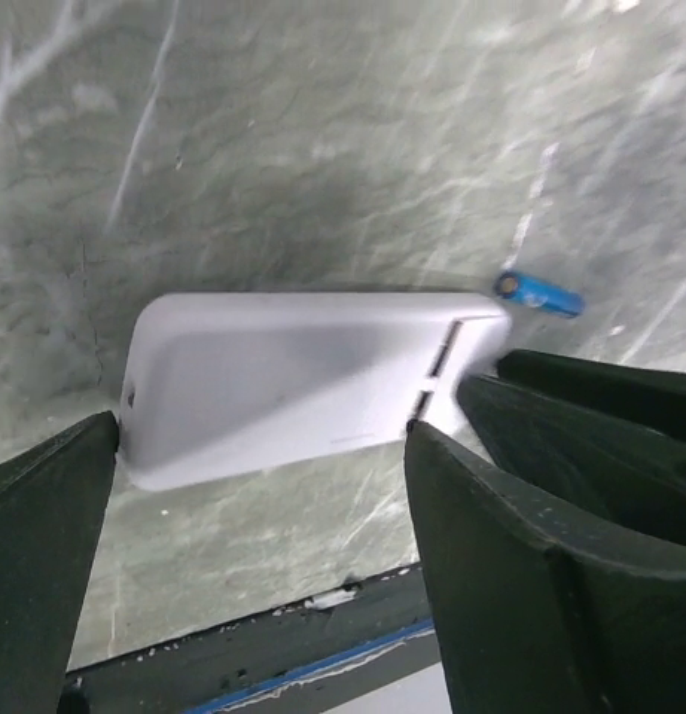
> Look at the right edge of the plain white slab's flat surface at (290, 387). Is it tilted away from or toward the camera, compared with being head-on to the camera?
away
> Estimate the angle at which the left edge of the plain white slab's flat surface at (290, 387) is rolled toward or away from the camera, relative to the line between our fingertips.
31° toward
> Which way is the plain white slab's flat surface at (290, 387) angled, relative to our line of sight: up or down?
down
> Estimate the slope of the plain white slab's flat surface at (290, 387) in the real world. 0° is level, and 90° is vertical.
7°
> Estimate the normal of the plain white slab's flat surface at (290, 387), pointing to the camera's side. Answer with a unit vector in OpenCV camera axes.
x=0.58, y=0.46, z=-0.68
